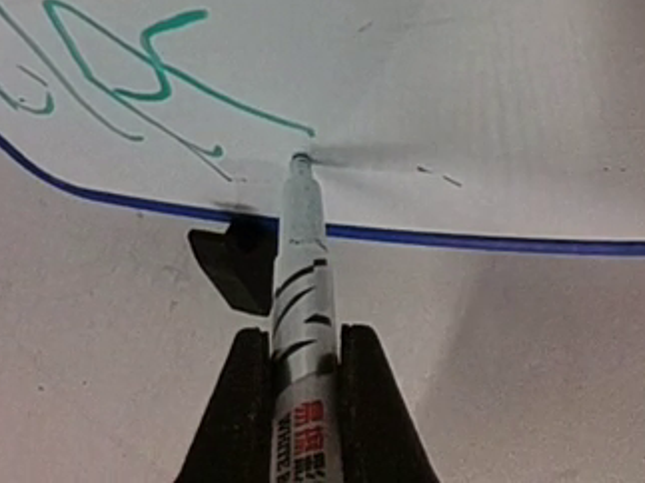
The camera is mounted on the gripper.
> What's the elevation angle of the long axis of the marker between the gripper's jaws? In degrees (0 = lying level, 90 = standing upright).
42 degrees
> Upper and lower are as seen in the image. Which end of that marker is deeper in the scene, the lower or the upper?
upper
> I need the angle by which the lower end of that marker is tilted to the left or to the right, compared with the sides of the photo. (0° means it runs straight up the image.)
0 degrees
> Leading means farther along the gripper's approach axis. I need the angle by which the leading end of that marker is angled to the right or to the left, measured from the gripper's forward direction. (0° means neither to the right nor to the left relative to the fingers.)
left by 1 degree
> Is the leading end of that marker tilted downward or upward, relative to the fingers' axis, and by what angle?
down by 12 degrees
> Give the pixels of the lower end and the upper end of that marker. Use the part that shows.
(305,482) and (303,154)
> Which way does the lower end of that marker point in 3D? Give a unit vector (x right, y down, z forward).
[0.03, 0.56, -0.83]
